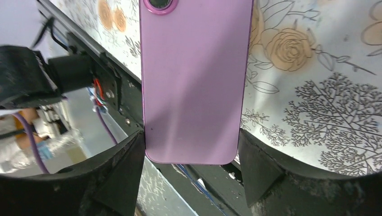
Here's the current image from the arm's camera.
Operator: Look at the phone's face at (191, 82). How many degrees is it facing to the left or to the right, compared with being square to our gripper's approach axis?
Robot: To the right by 1°.
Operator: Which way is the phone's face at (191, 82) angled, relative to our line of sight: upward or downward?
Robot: Downward.
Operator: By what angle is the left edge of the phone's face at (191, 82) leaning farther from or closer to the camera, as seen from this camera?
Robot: 0°.
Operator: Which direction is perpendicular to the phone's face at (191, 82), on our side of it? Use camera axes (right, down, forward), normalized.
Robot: (0.00, 0.32, -0.95)
